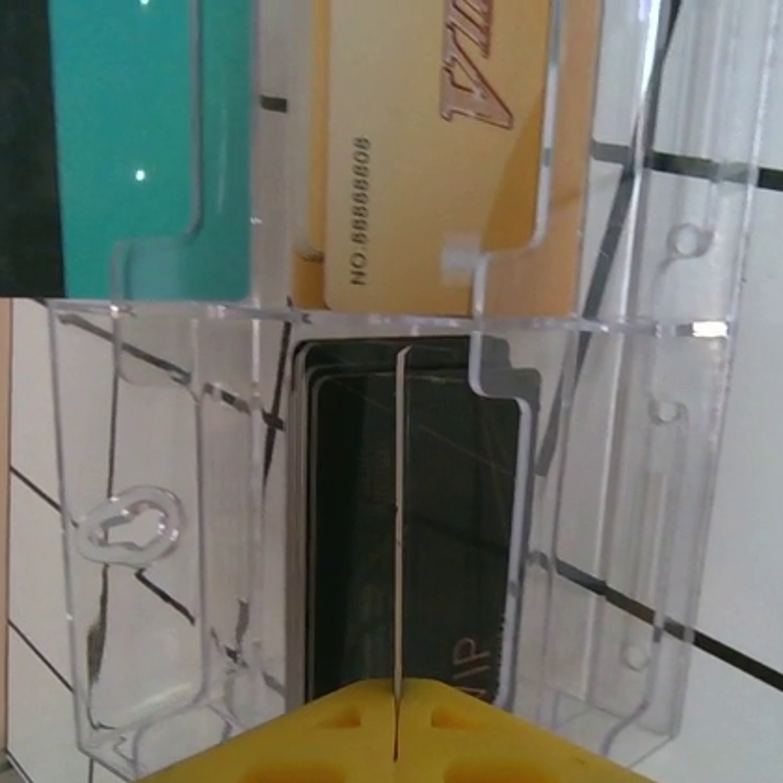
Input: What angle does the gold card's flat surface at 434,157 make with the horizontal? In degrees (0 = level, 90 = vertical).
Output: 66°.
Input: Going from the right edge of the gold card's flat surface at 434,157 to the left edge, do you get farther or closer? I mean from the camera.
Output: Closer.
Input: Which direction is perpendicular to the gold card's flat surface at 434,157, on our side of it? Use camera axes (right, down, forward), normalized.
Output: (0.45, 0.16, -0.88)
